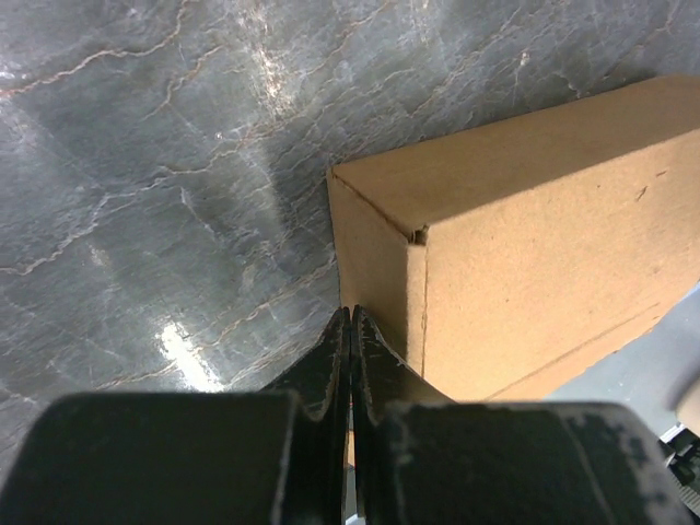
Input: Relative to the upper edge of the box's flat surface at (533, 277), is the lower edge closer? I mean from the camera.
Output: Nope
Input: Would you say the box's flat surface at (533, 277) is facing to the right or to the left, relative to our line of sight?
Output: Right
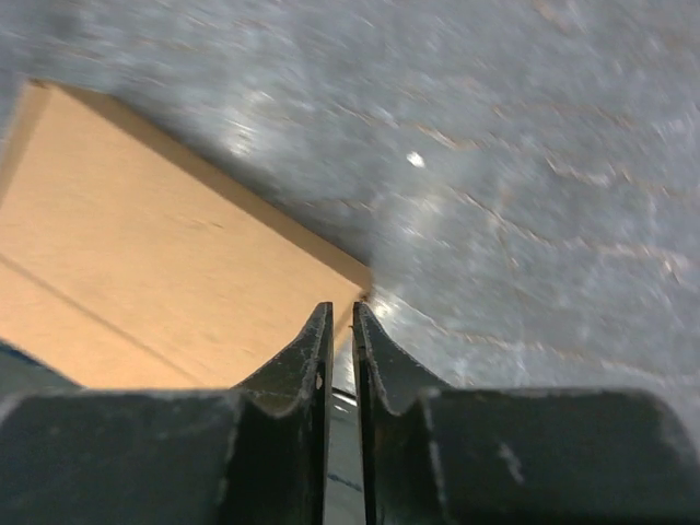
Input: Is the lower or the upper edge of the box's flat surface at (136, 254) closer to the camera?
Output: Upper
